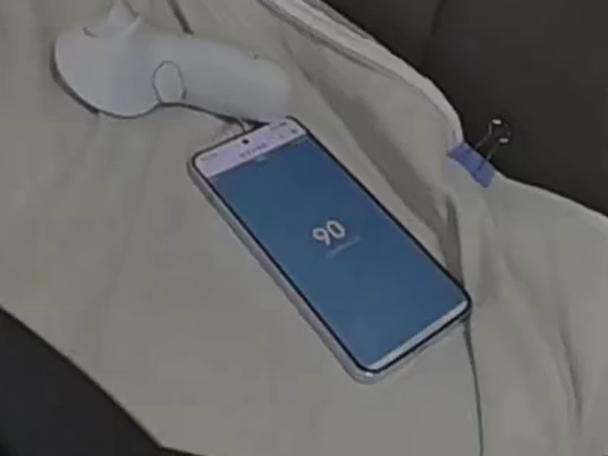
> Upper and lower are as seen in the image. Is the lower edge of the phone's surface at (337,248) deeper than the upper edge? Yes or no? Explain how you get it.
Normal (right, down, forward): (0.21, -0.62, -0.75)
Result: No
